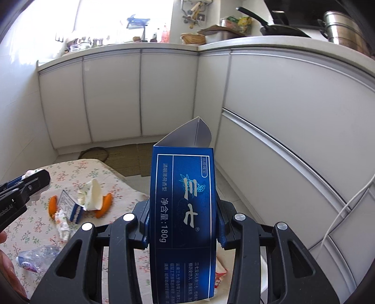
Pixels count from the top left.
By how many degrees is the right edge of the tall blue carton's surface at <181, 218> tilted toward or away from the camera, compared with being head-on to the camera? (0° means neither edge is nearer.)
away by 4 deg
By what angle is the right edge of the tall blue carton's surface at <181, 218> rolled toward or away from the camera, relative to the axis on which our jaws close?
away by 5 deg
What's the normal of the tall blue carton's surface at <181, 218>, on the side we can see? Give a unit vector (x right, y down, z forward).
x=0.11, y=-0.33, z=-0.94
